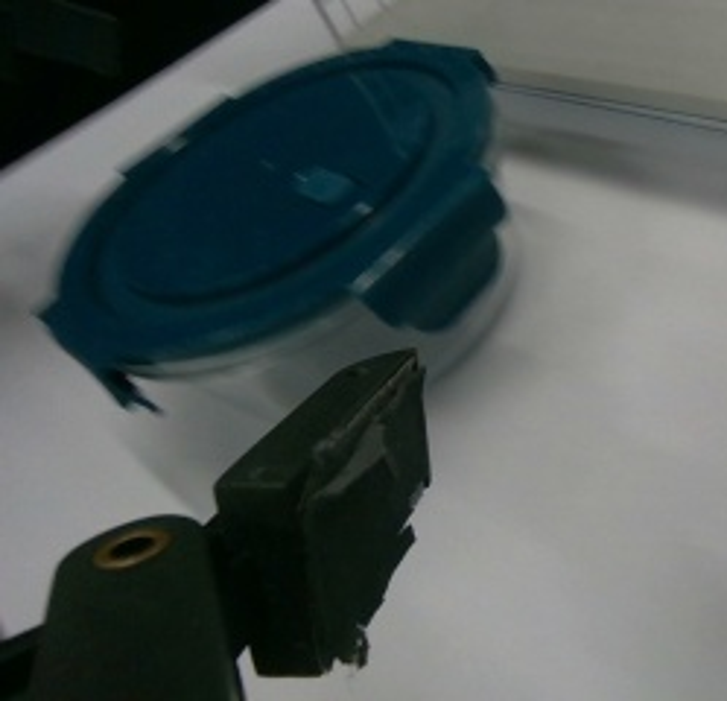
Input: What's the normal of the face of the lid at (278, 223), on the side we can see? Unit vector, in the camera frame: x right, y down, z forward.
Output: x=-0.51, y=-0.57, z=-0.64
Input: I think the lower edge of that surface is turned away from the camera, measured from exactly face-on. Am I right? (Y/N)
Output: N
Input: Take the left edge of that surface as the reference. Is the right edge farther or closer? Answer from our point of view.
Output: closer
